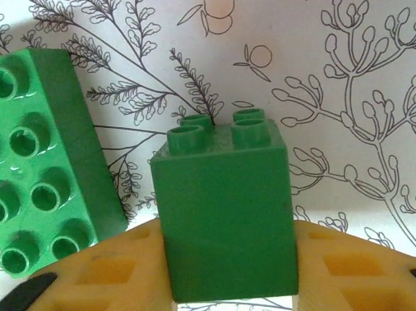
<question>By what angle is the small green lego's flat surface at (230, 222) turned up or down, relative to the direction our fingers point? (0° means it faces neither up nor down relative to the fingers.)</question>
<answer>up by 16 degrees</answer>
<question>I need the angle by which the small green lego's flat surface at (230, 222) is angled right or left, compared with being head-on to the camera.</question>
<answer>left by 3 degrees</answer>
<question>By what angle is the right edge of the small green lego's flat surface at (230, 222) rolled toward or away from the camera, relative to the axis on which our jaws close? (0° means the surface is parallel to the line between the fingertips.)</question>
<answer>toward by 3 degrees</answer>
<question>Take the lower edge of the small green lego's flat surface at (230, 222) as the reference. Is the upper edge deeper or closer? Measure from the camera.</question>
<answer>closer</answer>
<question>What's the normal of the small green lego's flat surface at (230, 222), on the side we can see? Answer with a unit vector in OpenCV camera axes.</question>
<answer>[-0.11, 0.29, -0.95]</answer>
